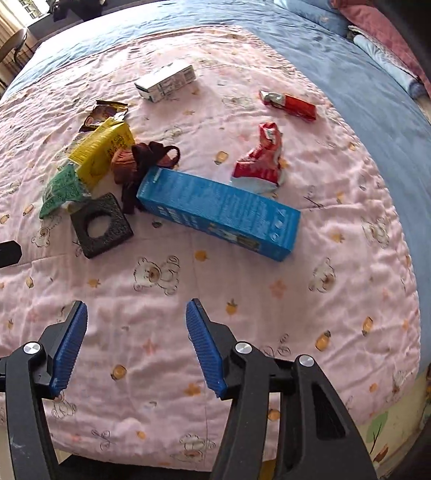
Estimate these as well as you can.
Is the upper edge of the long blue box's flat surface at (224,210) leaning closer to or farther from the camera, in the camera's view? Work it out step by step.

Normal (right, down, forward): x=-0.04, y=-0.30, z=-0.95
Result: farther

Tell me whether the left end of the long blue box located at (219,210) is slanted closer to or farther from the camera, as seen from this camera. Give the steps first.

Ends: left (139,185); right (295,241)
Axis, right to left (right, down, forward): x=-0.92, y=-0.36, z=0.14
Result: farther

